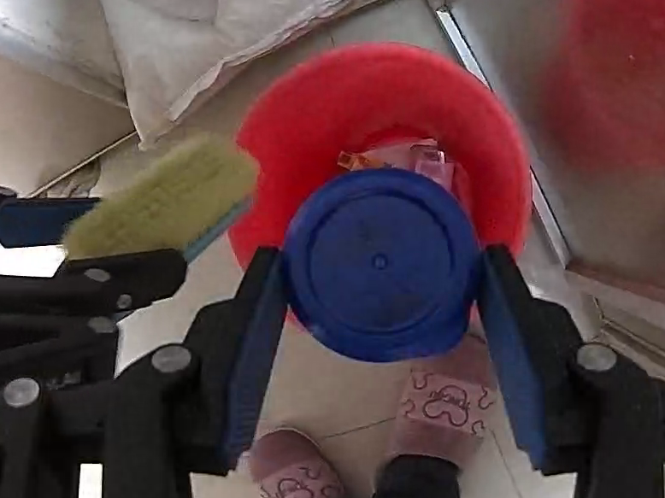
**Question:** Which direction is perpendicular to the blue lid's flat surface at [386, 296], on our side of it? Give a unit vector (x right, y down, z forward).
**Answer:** x=-0.14, y=-0.12, z=-0.98

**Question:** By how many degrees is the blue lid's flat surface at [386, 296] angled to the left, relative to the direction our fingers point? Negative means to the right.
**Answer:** 3

